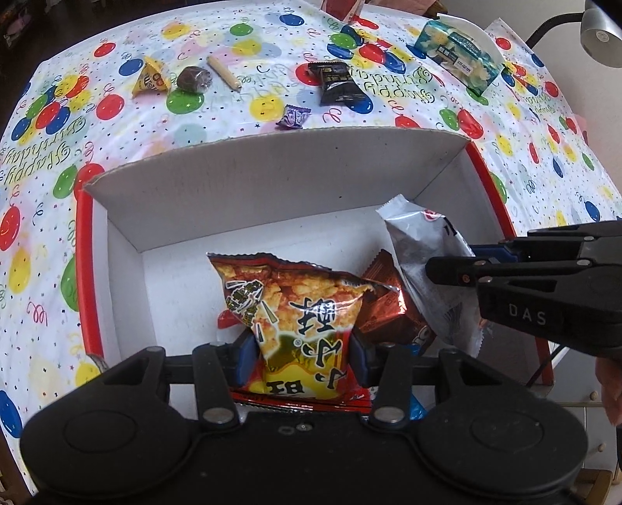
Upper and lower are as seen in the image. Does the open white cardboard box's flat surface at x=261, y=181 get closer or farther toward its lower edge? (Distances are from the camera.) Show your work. Normal (right, down, forward): x=0.29, y=0.90, z=-0.33
Result: Farther
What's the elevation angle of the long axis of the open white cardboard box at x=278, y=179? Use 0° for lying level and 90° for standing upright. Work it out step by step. Ends: left x=92, y=227; right x=470, y=159
Axis, right to left (right, down, forward): x=-0.95, y=0.22, z=-0.23
Up: x=0.20, y=-0.32, z=-0.93
Result: 2 degrees
